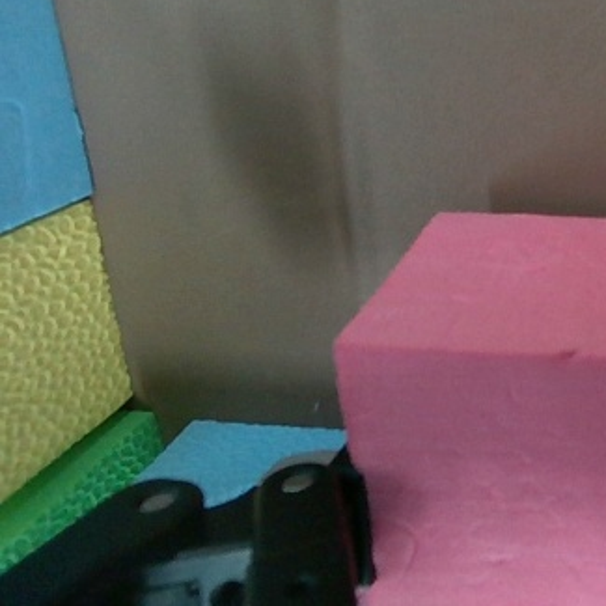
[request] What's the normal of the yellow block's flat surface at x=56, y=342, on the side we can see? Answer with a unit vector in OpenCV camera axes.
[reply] [0.87, 0.12, -0.47]
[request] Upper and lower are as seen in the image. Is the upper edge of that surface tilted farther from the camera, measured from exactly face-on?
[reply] no
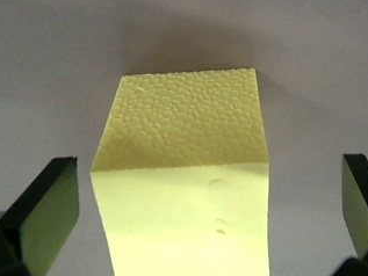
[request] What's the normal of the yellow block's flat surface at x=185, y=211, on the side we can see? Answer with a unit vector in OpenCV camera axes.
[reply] [-0.04, 0.62, -0.79]
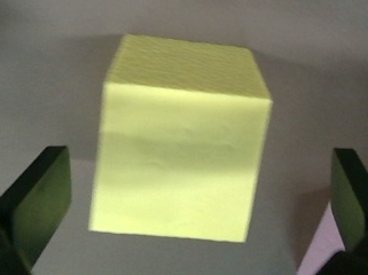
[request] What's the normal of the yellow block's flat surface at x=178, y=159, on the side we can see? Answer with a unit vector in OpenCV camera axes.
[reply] [0.02, 0.49, -0.87]
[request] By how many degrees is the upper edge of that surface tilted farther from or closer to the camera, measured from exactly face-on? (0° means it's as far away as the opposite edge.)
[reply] closer by 32°
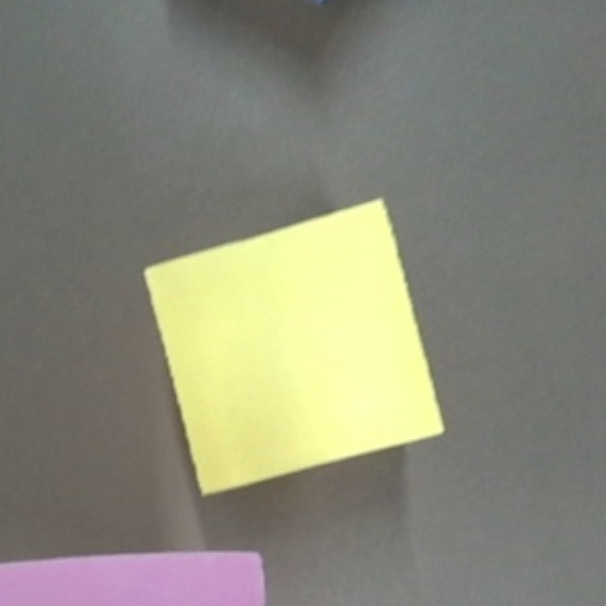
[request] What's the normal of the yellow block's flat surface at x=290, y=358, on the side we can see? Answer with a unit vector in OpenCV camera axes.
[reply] [0.04, -0.14, -0.99]
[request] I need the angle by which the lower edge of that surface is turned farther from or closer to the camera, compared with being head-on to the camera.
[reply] closer by 5°
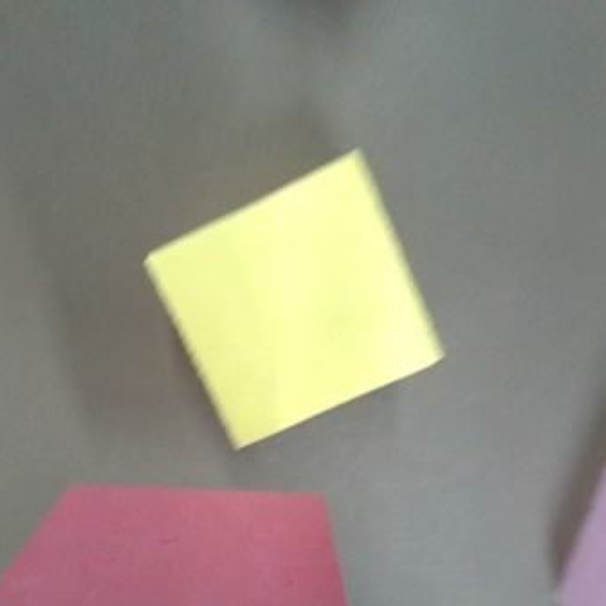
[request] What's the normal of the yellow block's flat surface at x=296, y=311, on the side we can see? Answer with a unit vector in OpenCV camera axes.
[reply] [0.03, 0.12, -0.99]
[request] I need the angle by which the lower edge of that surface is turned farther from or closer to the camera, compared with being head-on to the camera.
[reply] farther by 7°
